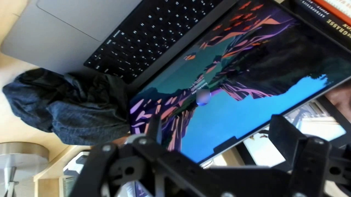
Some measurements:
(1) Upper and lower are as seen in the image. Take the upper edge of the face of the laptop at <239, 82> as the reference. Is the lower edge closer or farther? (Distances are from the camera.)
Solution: Closer.
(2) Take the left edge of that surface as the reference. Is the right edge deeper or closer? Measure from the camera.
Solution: Closer.
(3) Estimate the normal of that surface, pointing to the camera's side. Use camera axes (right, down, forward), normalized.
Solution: [-0.63, -0.44, -0.64]
